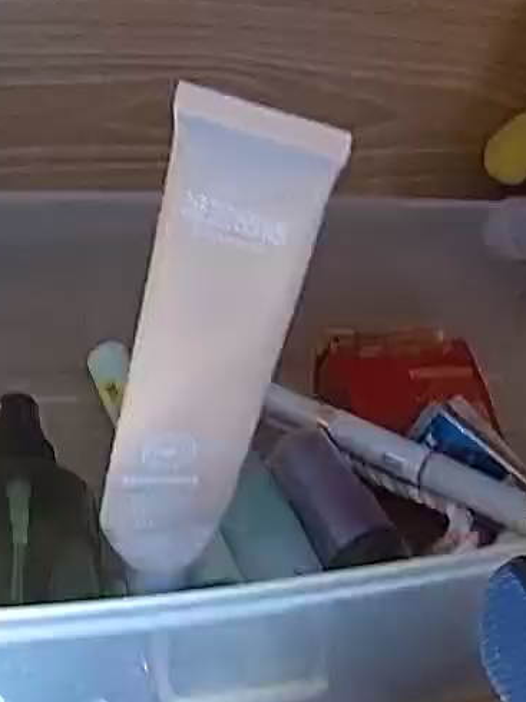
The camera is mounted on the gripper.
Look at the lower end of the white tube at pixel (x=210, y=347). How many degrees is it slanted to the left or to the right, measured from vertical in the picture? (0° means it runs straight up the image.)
15° to the left.
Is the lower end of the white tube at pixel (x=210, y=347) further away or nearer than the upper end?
Further away.
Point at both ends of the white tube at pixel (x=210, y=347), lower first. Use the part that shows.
(x=144, y=589) and (x=272, y=104)
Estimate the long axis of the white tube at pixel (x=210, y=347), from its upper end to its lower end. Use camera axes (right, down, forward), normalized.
[-0.24, 0.79, 0.56]
